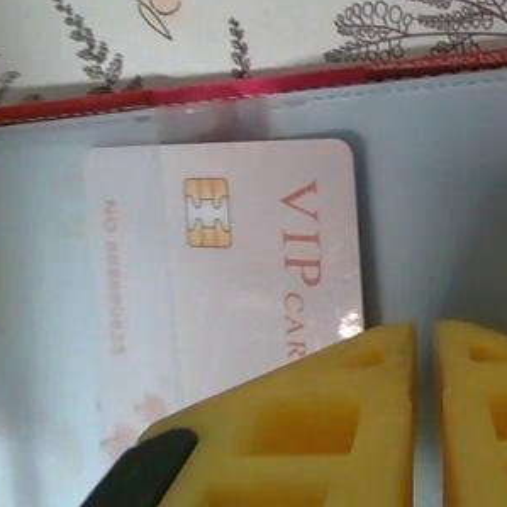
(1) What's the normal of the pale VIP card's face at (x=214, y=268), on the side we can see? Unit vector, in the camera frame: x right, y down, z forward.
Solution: (-0.58, 0.25, -0.78)
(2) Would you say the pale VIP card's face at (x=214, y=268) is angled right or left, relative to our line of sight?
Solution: left
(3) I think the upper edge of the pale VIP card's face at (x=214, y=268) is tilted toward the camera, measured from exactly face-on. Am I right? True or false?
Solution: true
